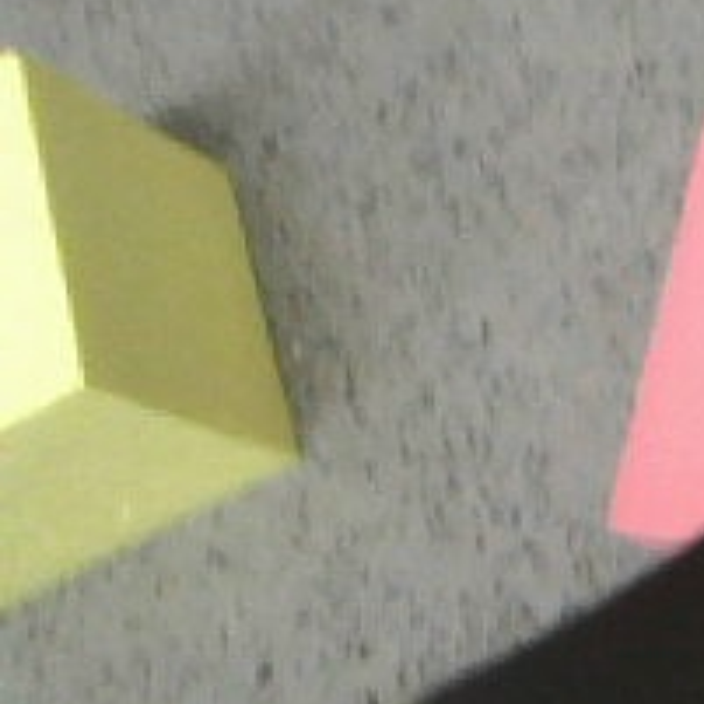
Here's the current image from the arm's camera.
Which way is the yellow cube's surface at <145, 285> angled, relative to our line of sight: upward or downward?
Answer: upward
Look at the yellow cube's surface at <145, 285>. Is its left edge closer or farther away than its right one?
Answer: closer
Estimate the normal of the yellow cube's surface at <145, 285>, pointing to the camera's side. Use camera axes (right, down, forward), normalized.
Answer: x=0.85, y=-0.40, z=-0.35
